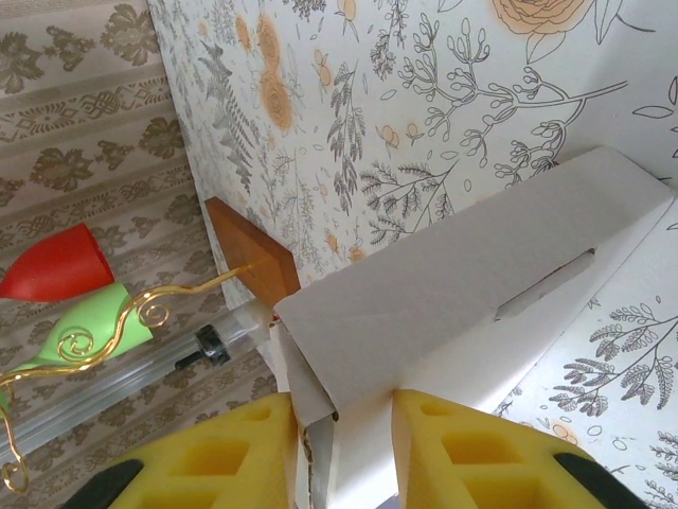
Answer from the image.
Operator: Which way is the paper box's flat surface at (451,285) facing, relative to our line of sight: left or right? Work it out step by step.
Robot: Normal (right, down, forward): (0.12, -0.55, -0.82)
Result: Right
